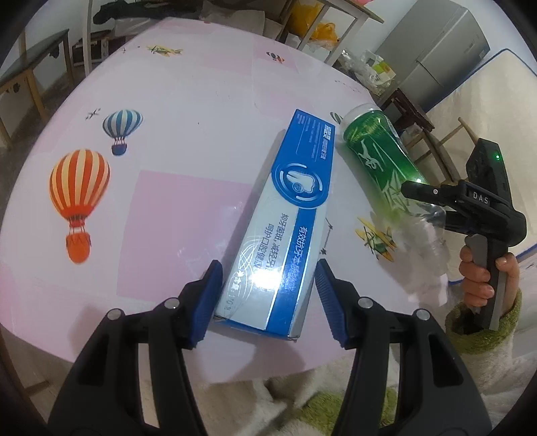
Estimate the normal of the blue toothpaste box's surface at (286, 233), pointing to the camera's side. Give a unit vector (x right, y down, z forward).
[0.23, -0.45, -0.86]
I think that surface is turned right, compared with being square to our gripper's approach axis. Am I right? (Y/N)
Y
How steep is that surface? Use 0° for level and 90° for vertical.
8 deg
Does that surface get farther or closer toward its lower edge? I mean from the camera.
Closer
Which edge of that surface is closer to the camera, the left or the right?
The left edge
